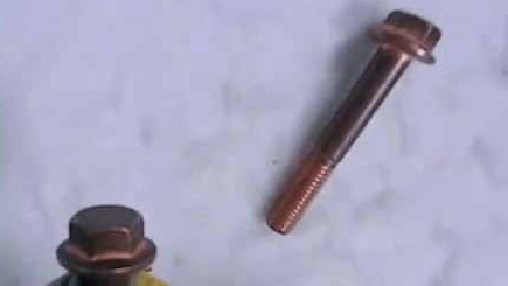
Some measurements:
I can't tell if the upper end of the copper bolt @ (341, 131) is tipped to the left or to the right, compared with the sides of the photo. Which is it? Right.
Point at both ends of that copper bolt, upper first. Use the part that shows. (419, 17) and (273, 229)
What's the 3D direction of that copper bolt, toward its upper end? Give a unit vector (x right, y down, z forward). [0.50, -0.84, -0.19]
